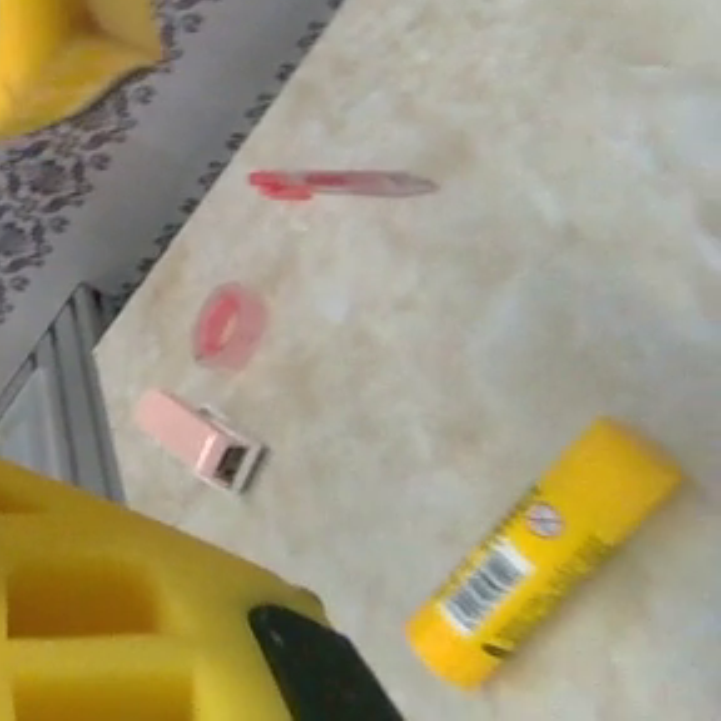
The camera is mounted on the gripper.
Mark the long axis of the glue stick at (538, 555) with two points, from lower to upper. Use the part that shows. (431, 666) and (649, 441)
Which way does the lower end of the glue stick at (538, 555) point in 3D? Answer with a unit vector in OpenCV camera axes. x=-0.59, y=0.76, z=0.26
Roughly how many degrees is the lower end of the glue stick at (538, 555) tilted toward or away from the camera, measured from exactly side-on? 17 degrees away
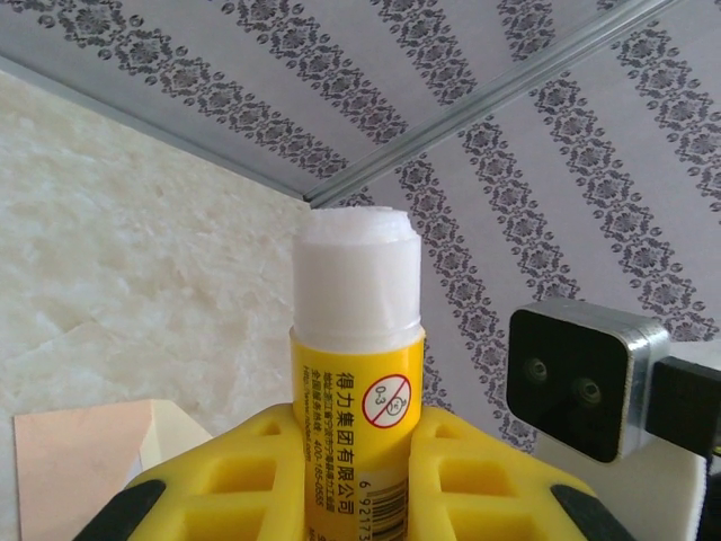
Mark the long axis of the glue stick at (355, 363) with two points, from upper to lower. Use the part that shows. (356, 207) and (355, 540)
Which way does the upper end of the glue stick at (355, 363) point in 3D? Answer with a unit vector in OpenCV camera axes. x=0.01, y=-0.99, z=-0.14
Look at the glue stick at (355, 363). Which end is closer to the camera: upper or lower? upper
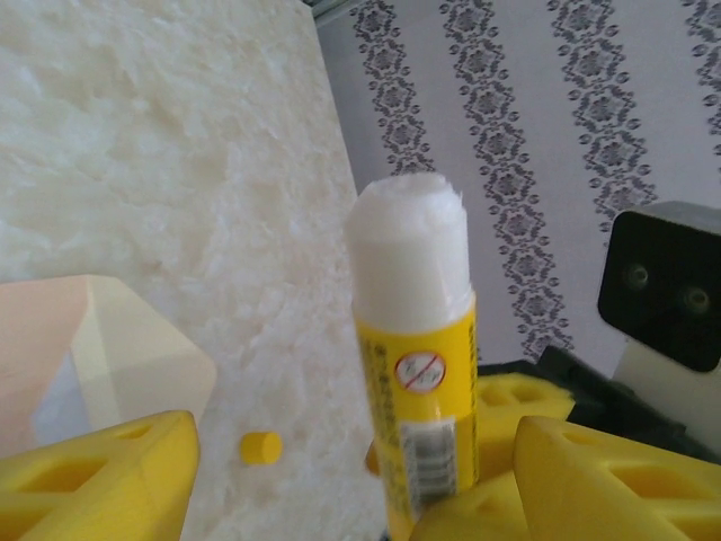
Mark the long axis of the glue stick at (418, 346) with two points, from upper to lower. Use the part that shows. (402, 175) and (435, 540)
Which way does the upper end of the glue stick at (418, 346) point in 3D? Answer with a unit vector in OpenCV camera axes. x=-0.13, y=-0.89, z=-0.43
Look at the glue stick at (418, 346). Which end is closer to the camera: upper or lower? upper
